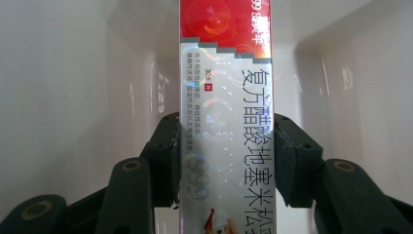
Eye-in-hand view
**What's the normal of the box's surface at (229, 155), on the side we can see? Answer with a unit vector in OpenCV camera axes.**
(0.00, -0.07, -1.00)

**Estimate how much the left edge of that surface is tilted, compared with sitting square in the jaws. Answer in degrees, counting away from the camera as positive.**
1

